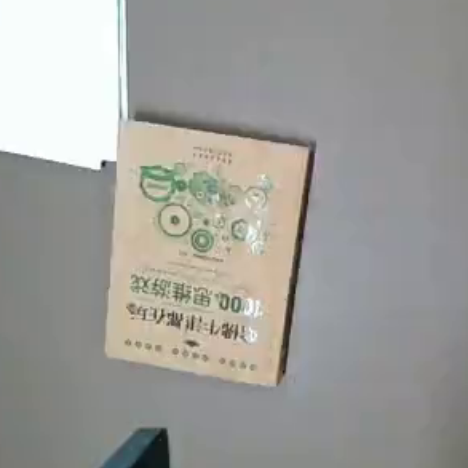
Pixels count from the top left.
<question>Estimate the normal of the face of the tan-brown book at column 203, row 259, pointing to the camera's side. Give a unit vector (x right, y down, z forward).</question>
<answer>x=-0.32, y=0.20, z=-0.93</answer>
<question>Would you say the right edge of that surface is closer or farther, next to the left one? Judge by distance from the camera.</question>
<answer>closer</answer>
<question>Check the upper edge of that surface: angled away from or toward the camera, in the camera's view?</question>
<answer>toward the camera</answer>
